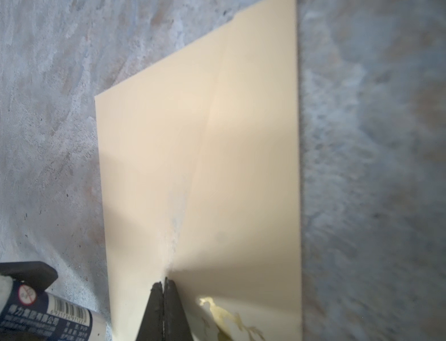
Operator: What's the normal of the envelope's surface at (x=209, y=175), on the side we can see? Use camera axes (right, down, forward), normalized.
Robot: x=-0.37, y=0.03, z=-0.93
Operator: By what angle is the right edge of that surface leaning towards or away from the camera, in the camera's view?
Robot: towards by 26°
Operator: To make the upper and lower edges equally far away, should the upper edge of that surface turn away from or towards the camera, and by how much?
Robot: turn it away from the camera by 3°
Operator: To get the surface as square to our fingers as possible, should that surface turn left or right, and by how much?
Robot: turn it right by 42°
